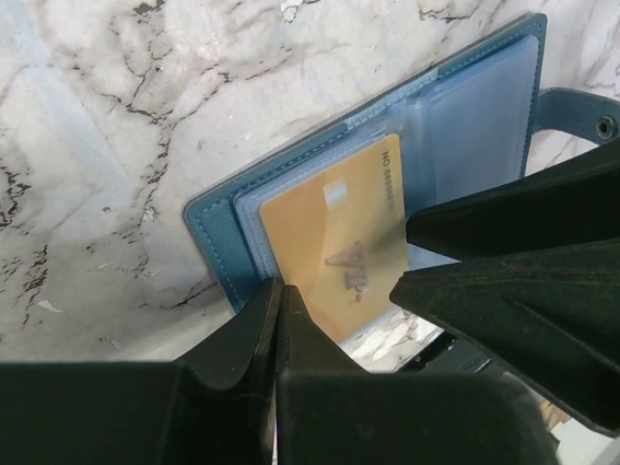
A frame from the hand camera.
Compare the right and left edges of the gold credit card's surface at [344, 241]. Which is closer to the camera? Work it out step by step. Normal (right, down, forward): (0.55, 0.44, -0.71)
Result: the left edge
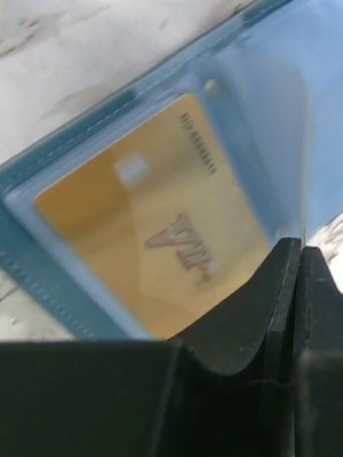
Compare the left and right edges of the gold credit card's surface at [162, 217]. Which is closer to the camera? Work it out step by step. Normal (right, down, forward): (0.47, 0.43, -0.77)
Result: the left edge
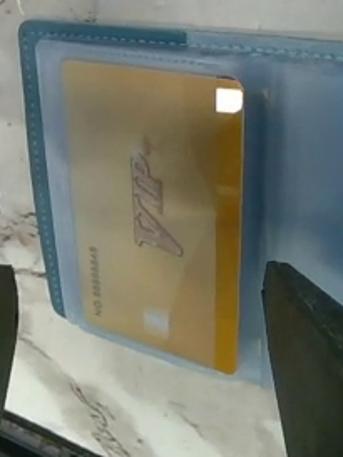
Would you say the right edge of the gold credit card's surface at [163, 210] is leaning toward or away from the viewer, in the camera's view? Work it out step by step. Normal (right, down, forward): (-0.56, 0.38, -0.74)
Result: toward the viewer
